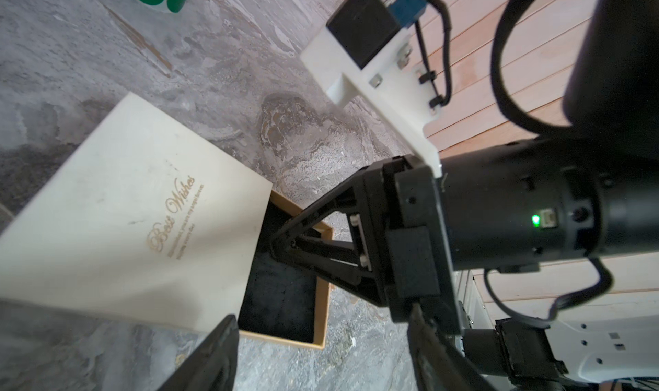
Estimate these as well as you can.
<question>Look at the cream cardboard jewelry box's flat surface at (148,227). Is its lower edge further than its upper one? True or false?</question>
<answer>false</answer>
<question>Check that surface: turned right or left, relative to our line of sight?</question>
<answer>right</answer>
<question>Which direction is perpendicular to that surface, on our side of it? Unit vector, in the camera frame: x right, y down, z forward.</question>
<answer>x=0.74, y=-0.32, z=-0.59</answer>
